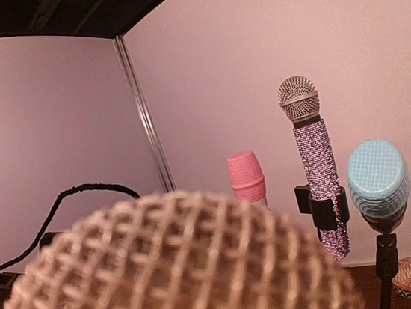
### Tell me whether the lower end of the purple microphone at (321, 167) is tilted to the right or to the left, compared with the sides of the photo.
to the right

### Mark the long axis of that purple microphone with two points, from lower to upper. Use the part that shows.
(341, 259) and (288, 78)

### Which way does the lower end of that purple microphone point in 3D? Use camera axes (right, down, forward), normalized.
[0.37, 0.93, 0.05]

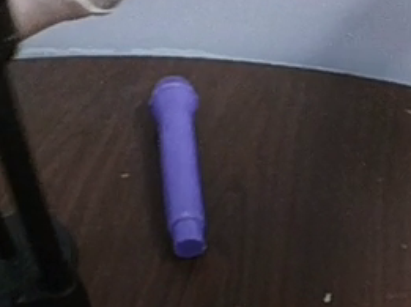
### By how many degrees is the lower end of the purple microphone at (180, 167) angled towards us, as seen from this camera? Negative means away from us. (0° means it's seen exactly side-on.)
50

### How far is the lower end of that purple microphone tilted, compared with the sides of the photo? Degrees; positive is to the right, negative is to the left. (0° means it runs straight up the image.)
6

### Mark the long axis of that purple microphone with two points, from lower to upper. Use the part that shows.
(189, 258) and (171, 77)

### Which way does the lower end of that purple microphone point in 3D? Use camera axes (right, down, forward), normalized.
[0.10, 0.64, -0.76]

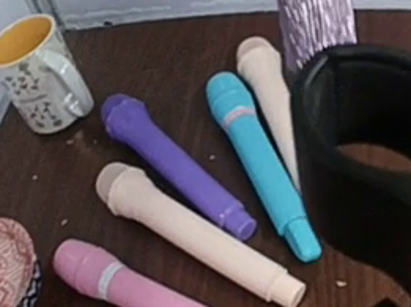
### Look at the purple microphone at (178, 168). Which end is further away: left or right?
the left end

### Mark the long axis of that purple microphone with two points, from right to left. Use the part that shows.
(252, 234) and (105, 101)

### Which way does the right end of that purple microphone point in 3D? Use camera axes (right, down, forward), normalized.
[0.63, 0.52, -0.57]

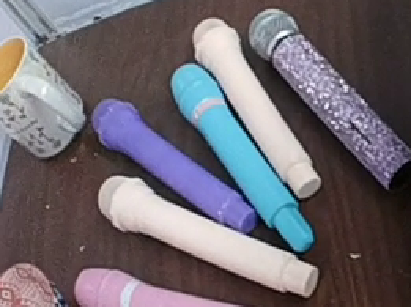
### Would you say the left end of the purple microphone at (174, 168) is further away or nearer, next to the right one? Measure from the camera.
further away

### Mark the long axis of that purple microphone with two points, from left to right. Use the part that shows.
(96, 107) and (254, 226)

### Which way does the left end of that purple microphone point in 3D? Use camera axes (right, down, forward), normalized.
[-0.66, -0.44, 0.61]

